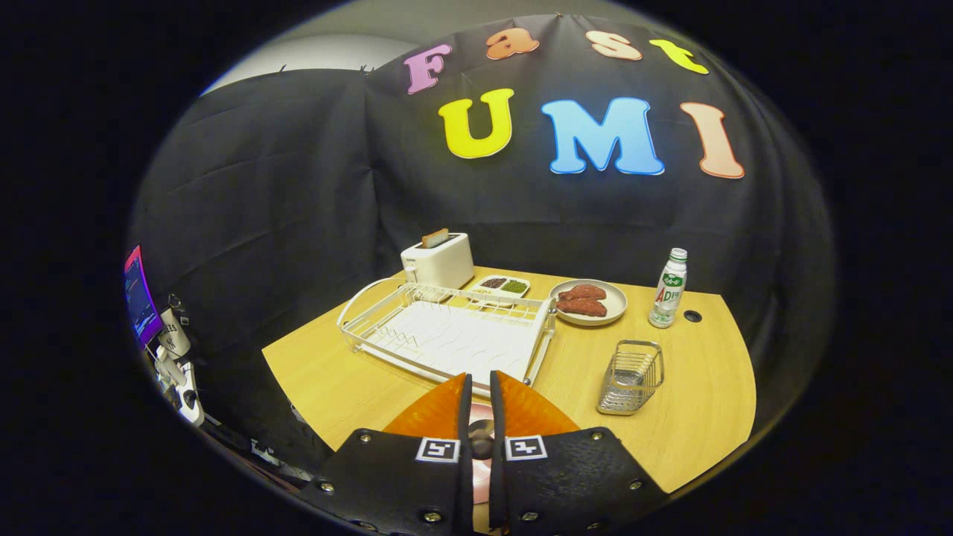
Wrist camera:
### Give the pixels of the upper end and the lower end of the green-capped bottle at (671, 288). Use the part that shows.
(680, 248) and (658, 327)

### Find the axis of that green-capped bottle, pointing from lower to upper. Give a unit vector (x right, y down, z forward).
x=-0.08, y=-0.93, z=-0.35

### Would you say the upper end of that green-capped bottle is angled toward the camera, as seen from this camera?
yes

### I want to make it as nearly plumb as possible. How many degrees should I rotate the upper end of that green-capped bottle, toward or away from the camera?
0°

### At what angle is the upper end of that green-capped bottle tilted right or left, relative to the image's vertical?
right by 15°

